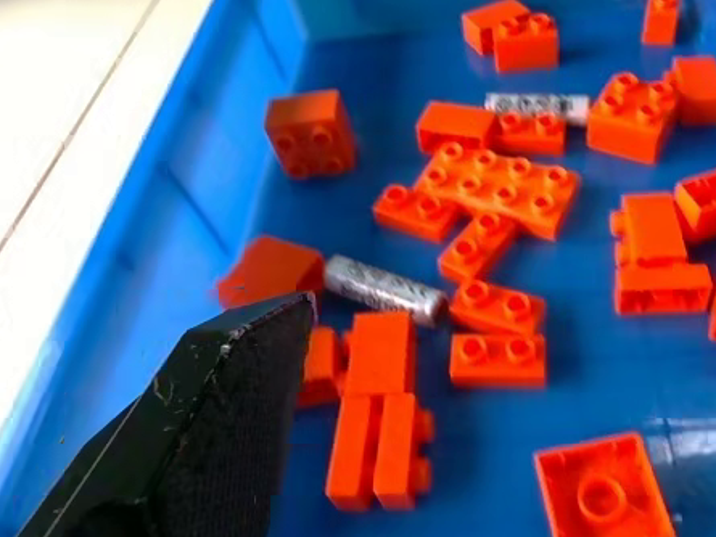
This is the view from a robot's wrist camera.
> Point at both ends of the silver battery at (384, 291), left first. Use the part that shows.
(323, 272) and (443, 309)
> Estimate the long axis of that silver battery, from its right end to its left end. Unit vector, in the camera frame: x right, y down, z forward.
x=-0.83, y=-0.25, z=0.49
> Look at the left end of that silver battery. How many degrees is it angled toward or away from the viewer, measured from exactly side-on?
Away from the viewer by 27°
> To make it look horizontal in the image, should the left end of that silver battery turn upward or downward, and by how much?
Turn it downward by 17°
